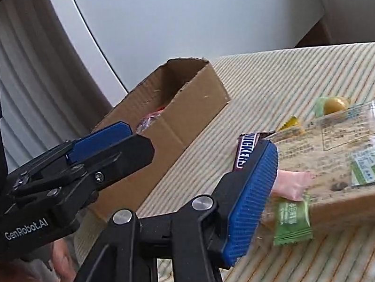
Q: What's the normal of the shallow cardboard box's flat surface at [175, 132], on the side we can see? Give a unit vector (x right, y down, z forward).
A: (0.52, 0.25, -0.82)
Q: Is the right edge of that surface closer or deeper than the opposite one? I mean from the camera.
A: deeper
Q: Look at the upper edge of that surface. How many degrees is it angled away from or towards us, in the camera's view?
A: towards us by 15 degrees
